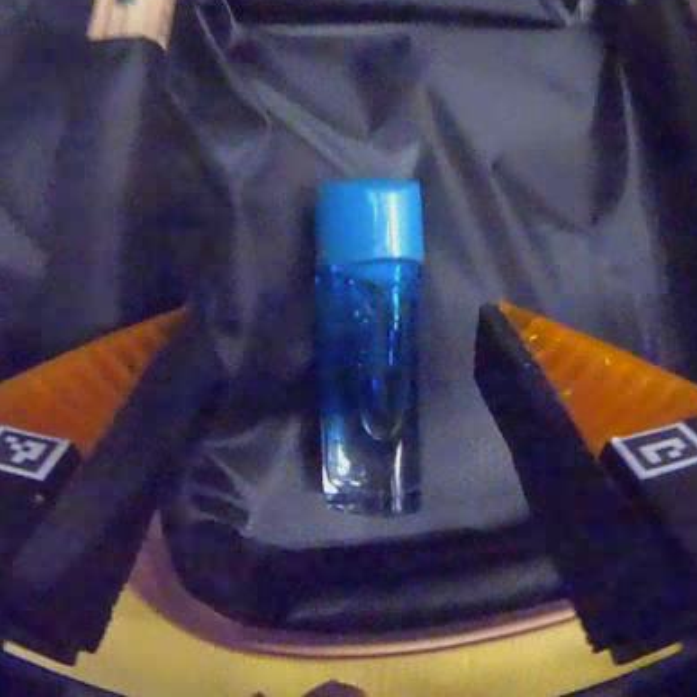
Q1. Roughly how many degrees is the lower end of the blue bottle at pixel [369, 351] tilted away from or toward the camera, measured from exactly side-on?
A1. 12° away.

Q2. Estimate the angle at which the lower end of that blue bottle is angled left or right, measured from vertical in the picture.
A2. 1° left.

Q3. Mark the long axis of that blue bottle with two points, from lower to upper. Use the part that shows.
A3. [366, 516] and [370, 179]

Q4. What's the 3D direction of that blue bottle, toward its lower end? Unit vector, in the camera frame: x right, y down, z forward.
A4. (-0.01, 0.98, 0.18)

